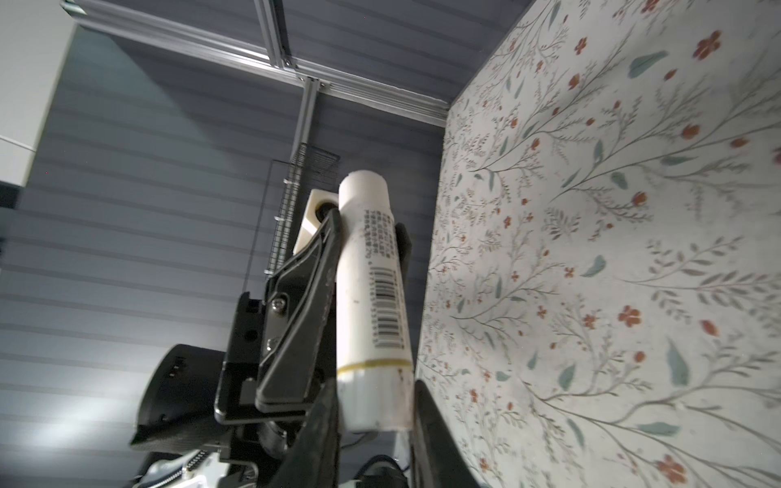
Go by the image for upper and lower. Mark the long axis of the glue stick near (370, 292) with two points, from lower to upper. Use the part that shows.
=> (380, 433) and (361, 170)
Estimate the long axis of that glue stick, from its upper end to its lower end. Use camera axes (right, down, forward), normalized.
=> [0.11, 0.86, -0.50]
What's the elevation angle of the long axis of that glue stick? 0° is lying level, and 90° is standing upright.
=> 8 degrees
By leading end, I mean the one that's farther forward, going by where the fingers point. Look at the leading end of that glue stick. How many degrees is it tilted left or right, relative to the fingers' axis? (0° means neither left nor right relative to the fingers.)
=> left by 5 degrees
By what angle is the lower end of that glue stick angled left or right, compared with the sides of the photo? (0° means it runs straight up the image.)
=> right by 4 degrees
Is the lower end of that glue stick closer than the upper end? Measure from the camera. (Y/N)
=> Y
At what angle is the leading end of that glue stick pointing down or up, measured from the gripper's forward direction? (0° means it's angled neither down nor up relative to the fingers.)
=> up by 31 degrees
